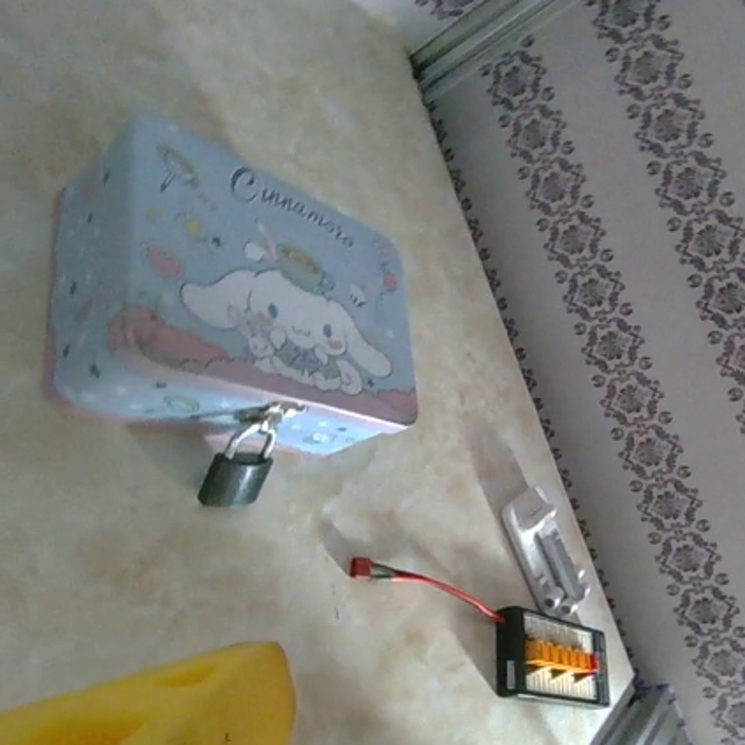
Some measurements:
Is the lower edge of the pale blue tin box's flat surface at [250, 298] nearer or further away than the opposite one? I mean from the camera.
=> nearer
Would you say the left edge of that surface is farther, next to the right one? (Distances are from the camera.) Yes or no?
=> no
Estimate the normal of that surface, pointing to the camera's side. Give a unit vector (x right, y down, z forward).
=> (0.69, -0.33, -0.64)
